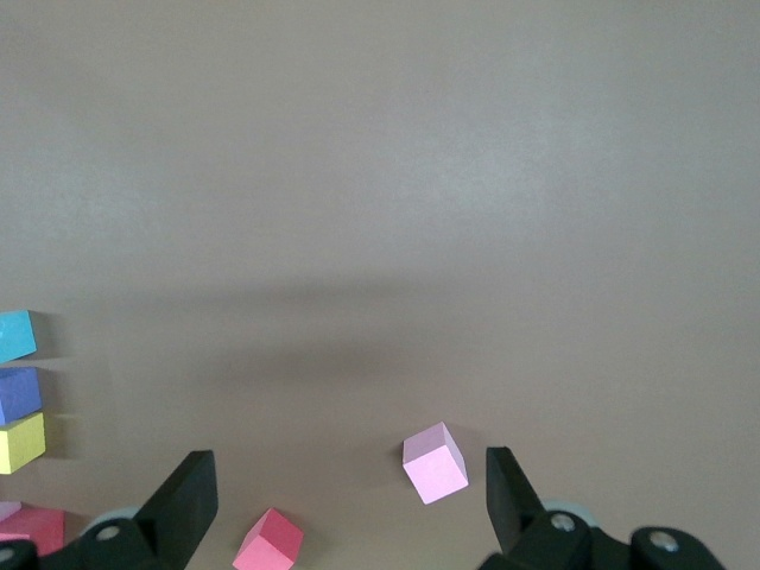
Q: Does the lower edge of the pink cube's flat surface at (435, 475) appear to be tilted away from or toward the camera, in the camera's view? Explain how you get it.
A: Normal (right, down, forward): (-0.09, 0.14, -0.99)
Result: Away from the camera.
